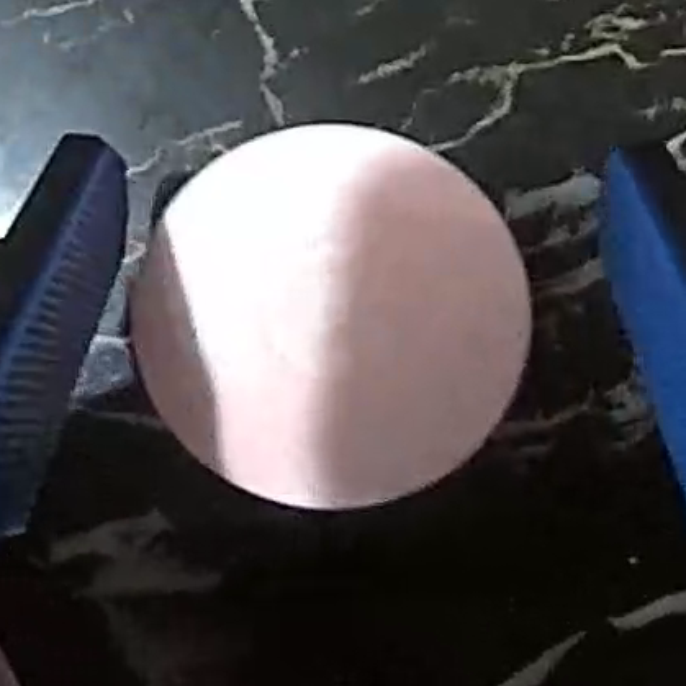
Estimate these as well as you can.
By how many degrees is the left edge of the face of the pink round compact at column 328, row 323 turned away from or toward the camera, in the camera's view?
2° toward
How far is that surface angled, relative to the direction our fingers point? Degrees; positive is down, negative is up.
-38
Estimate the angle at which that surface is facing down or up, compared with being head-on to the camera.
2° down
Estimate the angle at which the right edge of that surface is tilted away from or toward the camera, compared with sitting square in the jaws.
4° away
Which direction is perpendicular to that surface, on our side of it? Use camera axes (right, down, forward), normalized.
(0.06, 0.05, -1.00)
